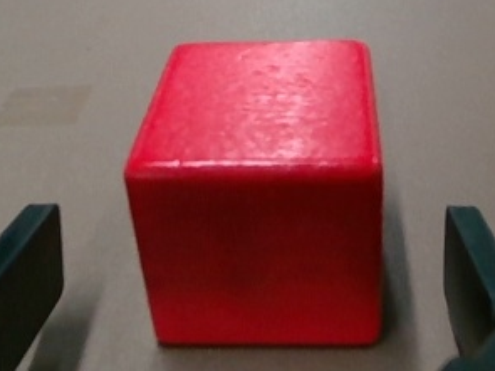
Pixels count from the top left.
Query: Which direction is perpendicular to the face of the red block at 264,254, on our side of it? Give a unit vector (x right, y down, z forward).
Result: x=-0.10, y=0.65, z=-0.75
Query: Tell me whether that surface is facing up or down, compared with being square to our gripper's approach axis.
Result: Down.
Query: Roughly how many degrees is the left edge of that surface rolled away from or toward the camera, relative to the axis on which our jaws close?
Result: Away from the camera by 3 degrees.
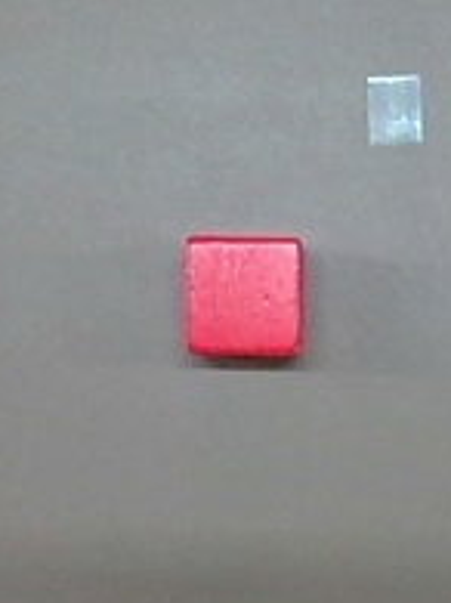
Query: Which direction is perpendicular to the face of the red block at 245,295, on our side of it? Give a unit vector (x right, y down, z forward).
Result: x=-0.08, y=0.01, z=-1.00
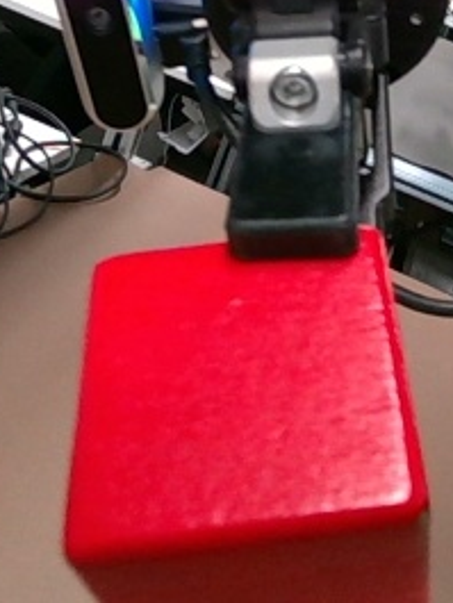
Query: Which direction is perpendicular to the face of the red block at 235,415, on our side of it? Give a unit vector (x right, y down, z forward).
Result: x=-0.14, y=-0.49, z=-0.86
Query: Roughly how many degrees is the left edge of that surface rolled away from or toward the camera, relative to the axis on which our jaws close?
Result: Away from the camera by 4 degrees.
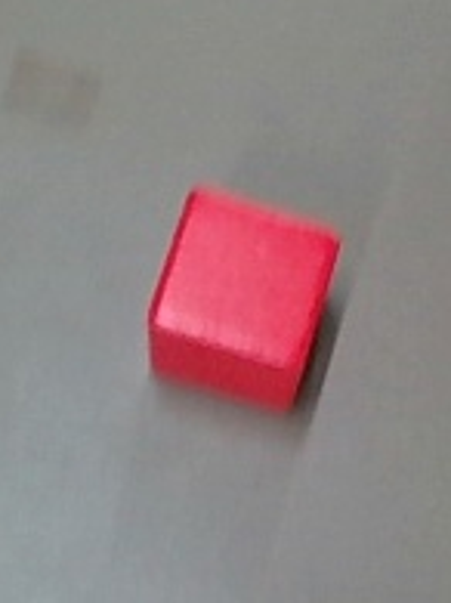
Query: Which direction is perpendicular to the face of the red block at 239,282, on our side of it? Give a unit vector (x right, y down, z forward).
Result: x=0.05, y=-0.36, z=-0.93
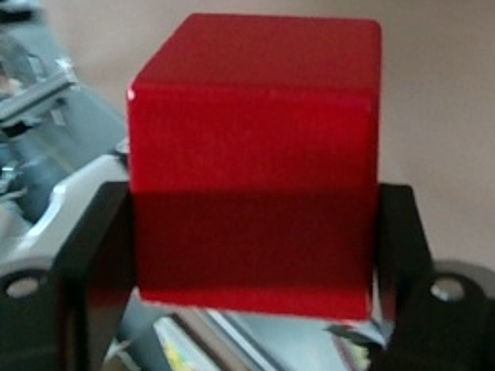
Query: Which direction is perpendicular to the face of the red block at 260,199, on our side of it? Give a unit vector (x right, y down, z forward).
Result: x=-0.20, y=0.44, z=-0.88
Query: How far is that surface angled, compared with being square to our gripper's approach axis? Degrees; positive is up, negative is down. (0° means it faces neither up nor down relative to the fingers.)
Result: -2
